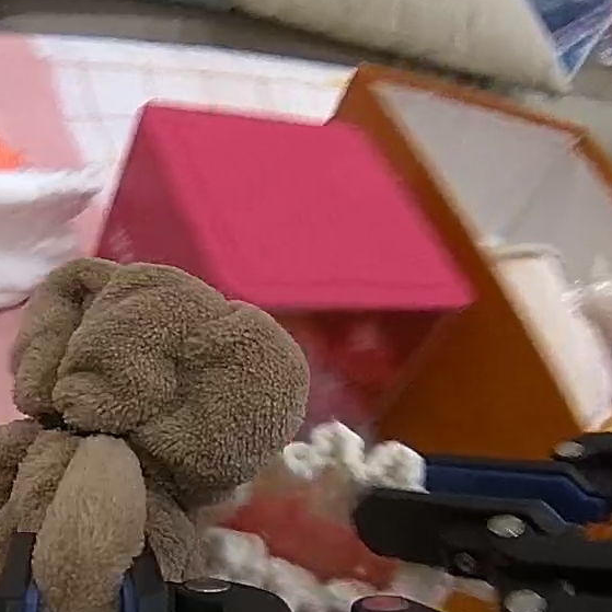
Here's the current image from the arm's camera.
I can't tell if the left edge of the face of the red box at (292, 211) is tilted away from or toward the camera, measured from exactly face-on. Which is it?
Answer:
toward
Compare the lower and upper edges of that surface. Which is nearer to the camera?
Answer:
the lower edge
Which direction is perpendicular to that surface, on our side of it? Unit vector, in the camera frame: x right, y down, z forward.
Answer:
x=0.43, y=-0.65, z=-0.63
